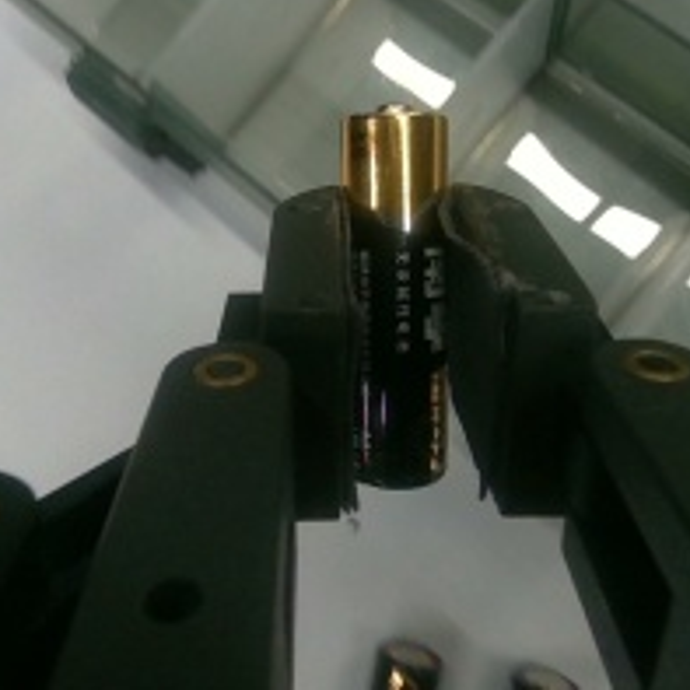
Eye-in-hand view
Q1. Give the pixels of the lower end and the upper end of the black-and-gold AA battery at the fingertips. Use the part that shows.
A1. (409,485) and (394,106)

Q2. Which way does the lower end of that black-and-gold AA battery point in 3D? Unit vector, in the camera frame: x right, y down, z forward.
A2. x=0.05, y=0.96, z=0.26

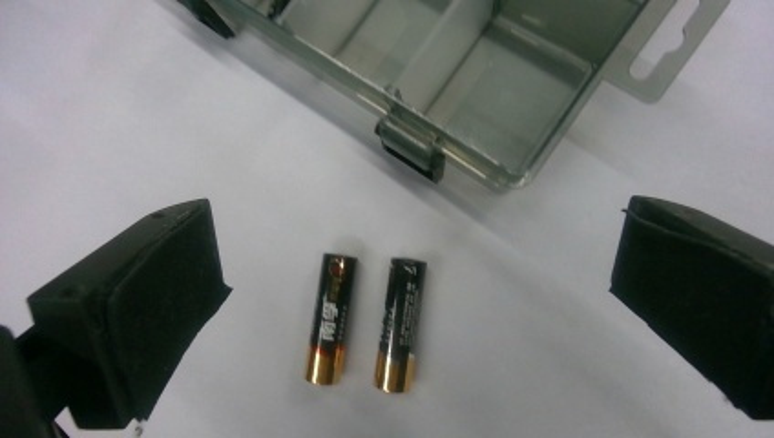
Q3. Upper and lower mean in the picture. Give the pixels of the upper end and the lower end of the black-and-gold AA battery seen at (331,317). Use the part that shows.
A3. (339,254) and (322,384)

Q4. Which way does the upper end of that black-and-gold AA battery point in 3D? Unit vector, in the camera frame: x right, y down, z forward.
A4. x=0.13, y=-0.99, z=0.07

